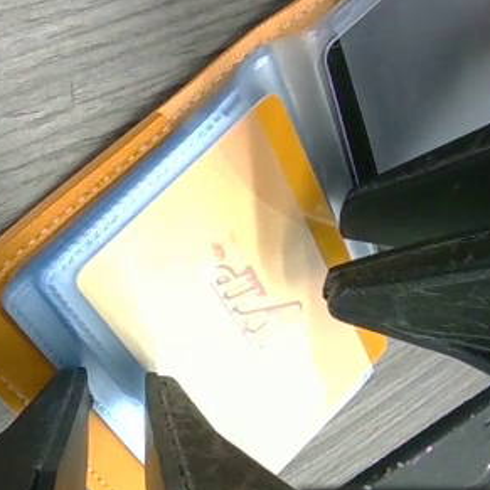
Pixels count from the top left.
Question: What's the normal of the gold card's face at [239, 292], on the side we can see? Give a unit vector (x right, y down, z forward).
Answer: [0.62, 0.30, -0.72]

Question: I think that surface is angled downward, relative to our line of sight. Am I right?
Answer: yep

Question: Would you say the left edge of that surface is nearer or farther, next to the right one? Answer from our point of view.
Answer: nearer

